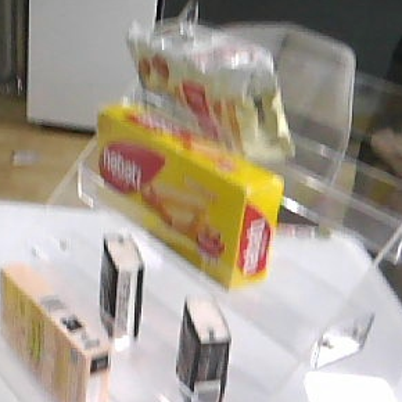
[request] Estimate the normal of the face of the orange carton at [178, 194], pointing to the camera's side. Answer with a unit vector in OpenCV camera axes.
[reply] x=-0.76, y=0.19, z=-0.62
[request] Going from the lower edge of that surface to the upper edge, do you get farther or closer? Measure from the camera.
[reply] Closer
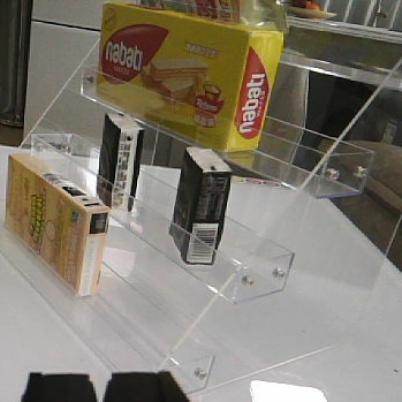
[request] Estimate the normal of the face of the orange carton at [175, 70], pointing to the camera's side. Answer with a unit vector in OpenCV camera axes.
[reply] x=-0.72, y=0.11, z=-0.68
